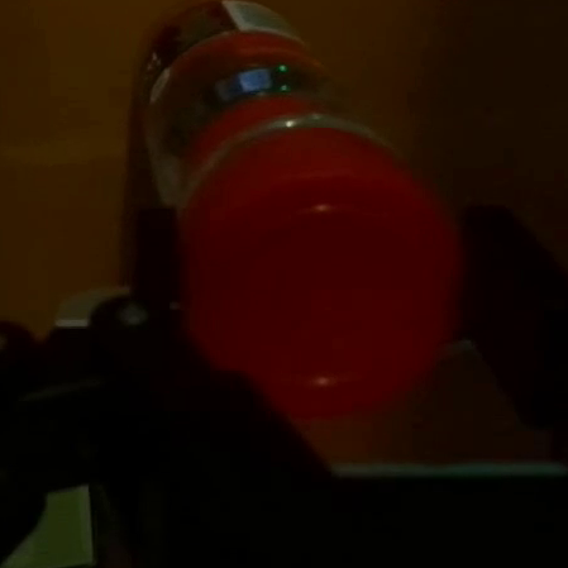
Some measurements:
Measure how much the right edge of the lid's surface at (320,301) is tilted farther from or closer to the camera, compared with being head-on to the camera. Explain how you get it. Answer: Normal (right, down, forward): (0.14, 0.44, -0.89)
Result: 11° farther from the camera.
